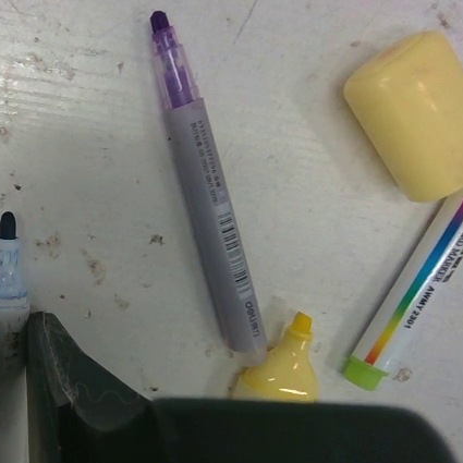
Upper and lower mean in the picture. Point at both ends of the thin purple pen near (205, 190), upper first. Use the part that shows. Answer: (156, 11) and (251, 365)
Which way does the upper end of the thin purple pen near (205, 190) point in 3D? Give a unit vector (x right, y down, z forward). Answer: (-0.23, -0.93, -0.28)
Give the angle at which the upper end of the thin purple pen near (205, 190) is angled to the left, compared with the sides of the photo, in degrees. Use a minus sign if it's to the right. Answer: 15
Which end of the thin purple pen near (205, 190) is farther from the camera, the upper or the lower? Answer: lower
